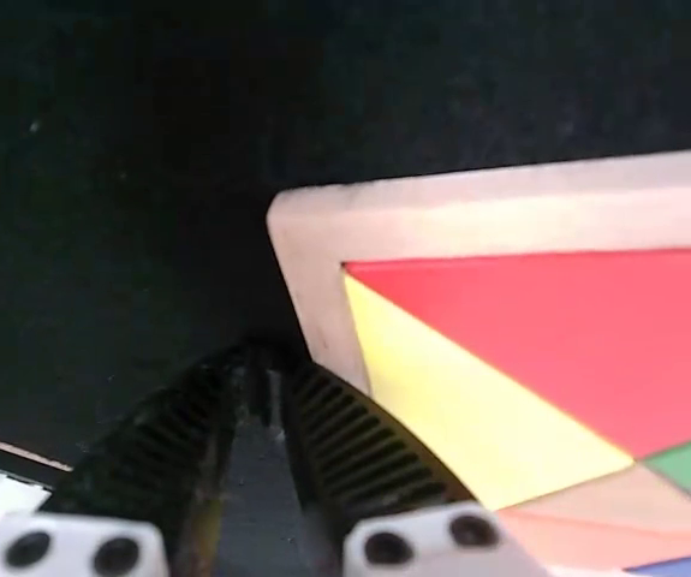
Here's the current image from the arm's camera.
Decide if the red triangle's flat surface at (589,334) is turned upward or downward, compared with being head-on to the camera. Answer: Downward
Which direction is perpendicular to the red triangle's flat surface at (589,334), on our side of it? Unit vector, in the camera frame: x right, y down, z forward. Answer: (-0.17, 0.72, -0.68)
